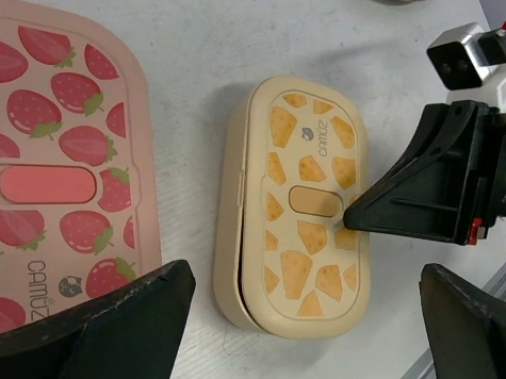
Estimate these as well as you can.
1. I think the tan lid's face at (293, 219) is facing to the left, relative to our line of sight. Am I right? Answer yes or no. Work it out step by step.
Normal (right, down, forward): x=0.42, y=-0.24, z=-0.88
Result: No.
